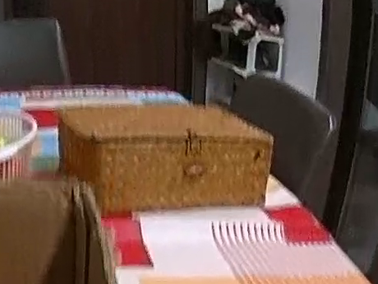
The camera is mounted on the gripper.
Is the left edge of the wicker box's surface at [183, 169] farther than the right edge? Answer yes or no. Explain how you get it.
Normal (right, down, forward): (0.47, 0.26, -0.85)
Result: no

